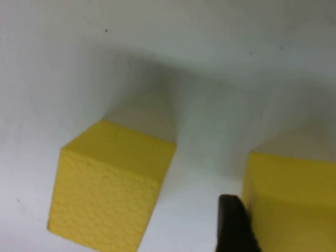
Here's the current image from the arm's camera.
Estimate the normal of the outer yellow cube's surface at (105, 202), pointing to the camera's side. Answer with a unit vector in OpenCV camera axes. x=-0.15, y=0.24, z=-0.96
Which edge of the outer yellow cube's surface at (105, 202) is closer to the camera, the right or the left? right
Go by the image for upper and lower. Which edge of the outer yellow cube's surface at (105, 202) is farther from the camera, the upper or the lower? lower
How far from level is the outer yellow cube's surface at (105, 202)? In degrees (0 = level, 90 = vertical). 4°
